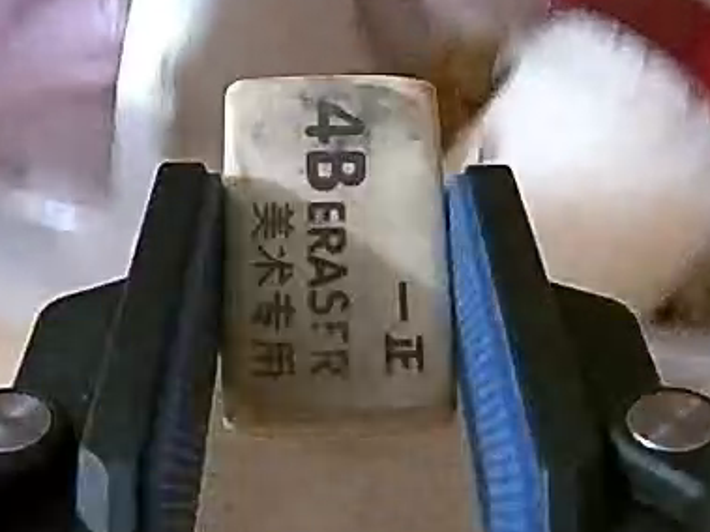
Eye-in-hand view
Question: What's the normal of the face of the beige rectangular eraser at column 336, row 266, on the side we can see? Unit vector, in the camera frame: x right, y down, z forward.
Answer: [0.04, -0.24, -0.97]

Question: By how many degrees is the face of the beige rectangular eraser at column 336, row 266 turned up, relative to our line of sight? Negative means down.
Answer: 14

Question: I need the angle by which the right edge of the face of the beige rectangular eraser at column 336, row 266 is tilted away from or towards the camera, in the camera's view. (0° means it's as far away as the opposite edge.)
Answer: Away by 1°

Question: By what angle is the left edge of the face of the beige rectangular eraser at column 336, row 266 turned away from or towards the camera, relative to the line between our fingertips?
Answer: Towards by 1°

